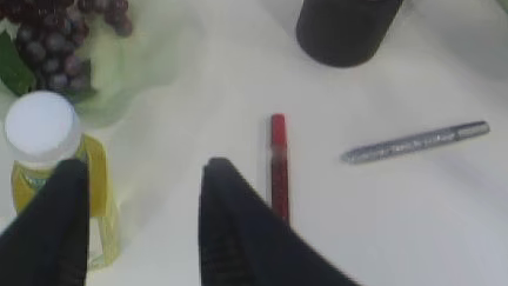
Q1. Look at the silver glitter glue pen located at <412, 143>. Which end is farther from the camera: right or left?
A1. Right

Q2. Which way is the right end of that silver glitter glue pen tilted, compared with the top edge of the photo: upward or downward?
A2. Up

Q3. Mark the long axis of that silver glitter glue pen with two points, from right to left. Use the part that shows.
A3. <488, 125> and <342, 160>

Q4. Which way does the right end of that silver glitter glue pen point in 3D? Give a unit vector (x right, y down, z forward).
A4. (0.94, -0.24, 0.25)

